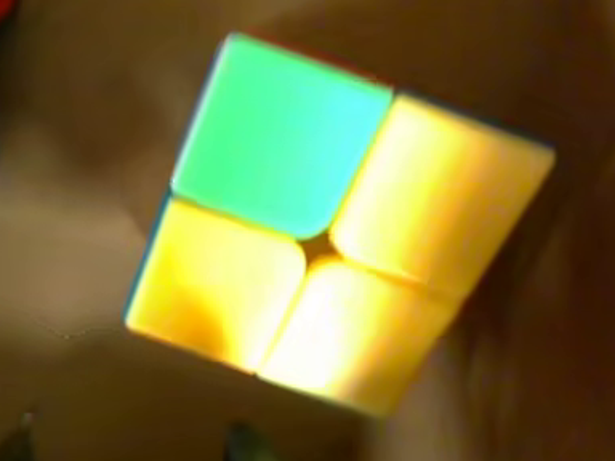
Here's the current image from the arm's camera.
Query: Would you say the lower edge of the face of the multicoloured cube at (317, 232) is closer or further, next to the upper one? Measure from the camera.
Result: further
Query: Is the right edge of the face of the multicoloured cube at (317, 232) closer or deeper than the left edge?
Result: deeper
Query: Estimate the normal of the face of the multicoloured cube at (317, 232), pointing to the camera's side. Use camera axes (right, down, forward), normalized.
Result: x=0.19, y=0.28, z=-0.94
